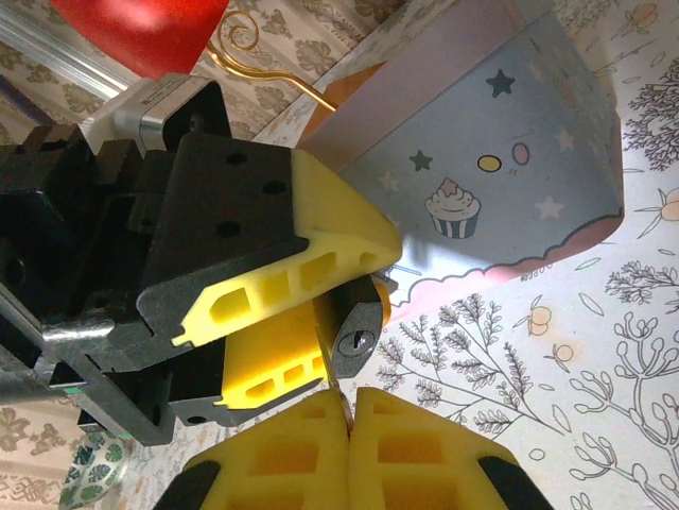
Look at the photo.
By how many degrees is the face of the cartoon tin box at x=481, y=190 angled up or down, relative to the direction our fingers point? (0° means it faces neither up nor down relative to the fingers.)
7 deg down
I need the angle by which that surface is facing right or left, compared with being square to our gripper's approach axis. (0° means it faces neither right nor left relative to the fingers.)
15 deg left
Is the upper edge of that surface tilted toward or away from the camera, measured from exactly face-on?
toward the camera
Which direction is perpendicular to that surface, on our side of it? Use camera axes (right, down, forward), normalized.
[-0.26, 0.52, -0.81]
